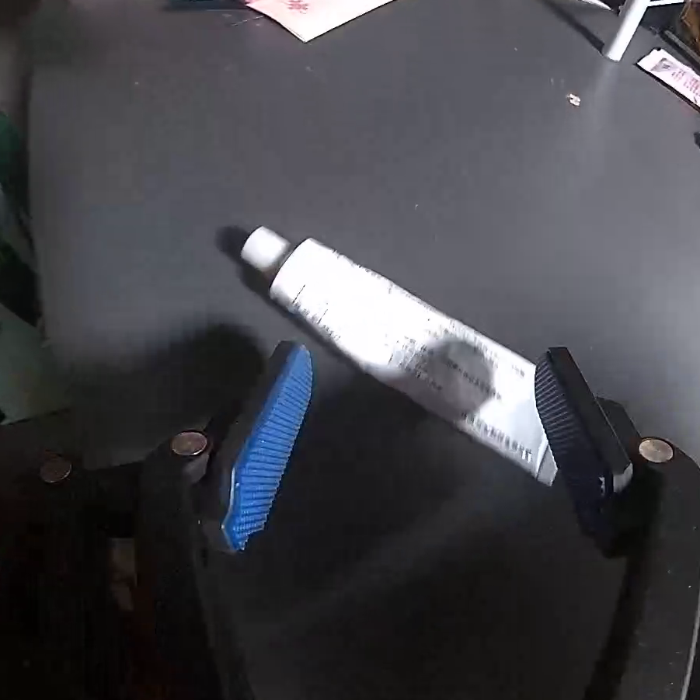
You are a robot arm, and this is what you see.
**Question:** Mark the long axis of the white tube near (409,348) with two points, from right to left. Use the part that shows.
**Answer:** (571,452) and (252,233)

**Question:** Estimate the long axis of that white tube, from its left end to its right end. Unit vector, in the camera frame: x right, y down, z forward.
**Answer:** x=0.81, y=0.58, z=-0.01

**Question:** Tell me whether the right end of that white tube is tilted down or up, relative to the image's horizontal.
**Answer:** Down.

